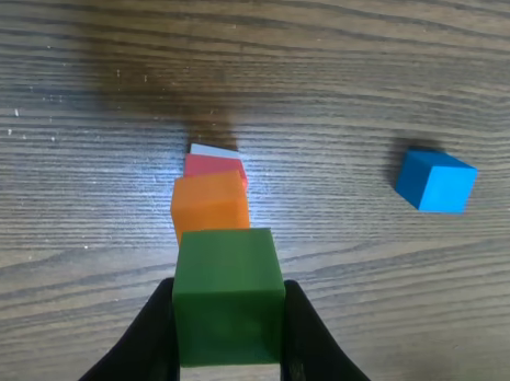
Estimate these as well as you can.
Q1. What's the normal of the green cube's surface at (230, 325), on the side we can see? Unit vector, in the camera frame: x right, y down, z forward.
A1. (0.04, 0.26, -0.96)

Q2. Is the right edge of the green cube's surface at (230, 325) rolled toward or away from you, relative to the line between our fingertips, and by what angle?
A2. 0°

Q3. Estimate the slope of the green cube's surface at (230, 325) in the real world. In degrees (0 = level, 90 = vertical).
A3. 10°

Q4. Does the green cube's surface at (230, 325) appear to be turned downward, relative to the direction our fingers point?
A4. no

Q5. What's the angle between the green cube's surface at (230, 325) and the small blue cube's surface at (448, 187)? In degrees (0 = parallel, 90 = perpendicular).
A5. 8°

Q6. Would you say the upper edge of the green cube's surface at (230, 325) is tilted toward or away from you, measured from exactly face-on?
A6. toward me

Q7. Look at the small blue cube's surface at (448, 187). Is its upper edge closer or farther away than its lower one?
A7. closer

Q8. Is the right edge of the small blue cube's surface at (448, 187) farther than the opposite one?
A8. yes

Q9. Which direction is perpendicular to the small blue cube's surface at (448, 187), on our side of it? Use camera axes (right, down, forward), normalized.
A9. (0.11, 0.38, -0.92)

